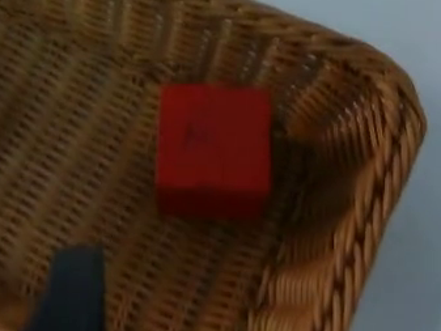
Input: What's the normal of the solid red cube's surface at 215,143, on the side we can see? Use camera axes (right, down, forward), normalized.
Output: x=0.05, y=-0.32, z=-0.95
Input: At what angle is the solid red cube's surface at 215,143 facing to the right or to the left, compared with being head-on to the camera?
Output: 3 degrees to the right
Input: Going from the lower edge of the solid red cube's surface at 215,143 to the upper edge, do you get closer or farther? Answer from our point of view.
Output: farther
